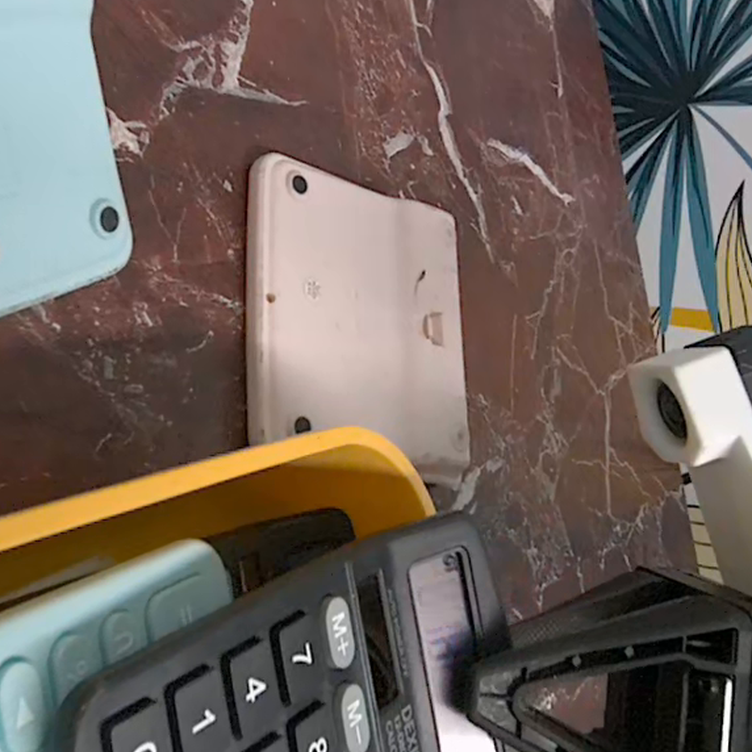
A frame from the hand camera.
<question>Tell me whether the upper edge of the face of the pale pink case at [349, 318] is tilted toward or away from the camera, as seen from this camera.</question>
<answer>away from the camera</answer>
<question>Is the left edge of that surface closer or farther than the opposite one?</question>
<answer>closer</answer>
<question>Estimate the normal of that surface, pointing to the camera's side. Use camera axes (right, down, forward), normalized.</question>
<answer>[0.65, -0.16, -0.74]</answer>
